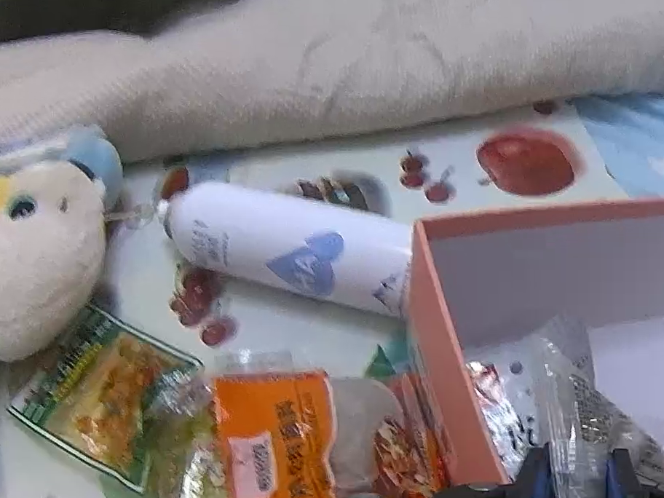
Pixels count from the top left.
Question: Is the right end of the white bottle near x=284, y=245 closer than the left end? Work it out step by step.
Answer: Ends: right x=412, y=280; left x=159, y=211
Axis, left to right (right, down, forward): x=0.92, y=0.25, z=-0.29
Result: yep

